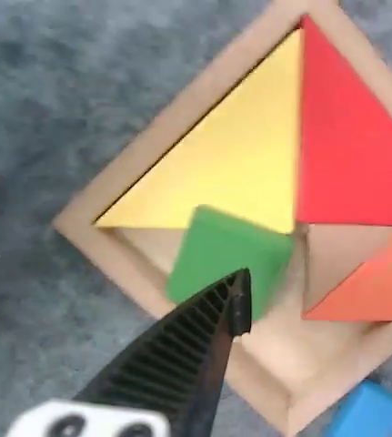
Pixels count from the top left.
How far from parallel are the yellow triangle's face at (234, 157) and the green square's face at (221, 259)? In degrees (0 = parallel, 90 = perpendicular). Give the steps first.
Normal (right, down, forward): x=-0.15, y=0.18, z=-0.97
Other normal: x=-0.31, y=0.21, z=-0.93
Result: 10°

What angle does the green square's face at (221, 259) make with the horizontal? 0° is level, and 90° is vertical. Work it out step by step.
Normal (right, down, forward): x=-0.31, y=0.21, z=-0.93
Up: x=-0.12, y=0.20, z=-0.97
Result: 11°

